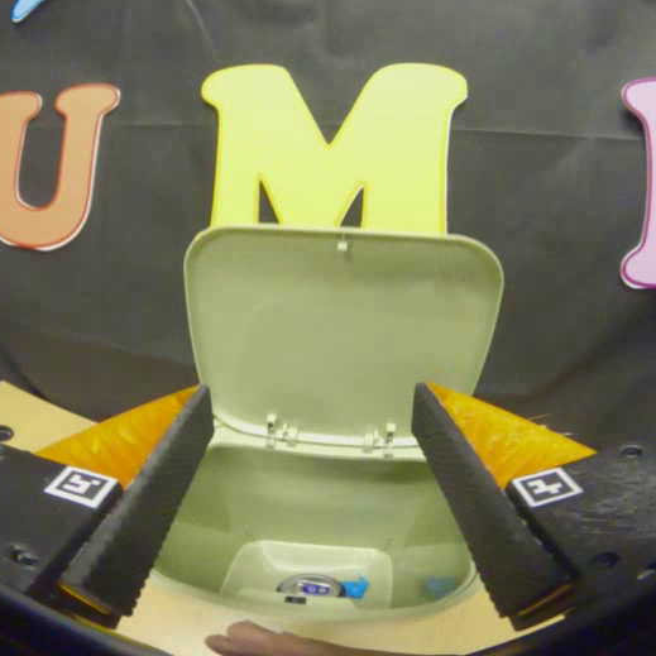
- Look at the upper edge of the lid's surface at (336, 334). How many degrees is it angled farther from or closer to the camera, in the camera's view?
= 35 degrees closer to the camera
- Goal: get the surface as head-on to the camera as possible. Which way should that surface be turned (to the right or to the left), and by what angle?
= turn it 6 degrees to the right
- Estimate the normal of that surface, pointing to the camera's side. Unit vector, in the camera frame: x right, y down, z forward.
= (-0.10, 0.55, -0.83)
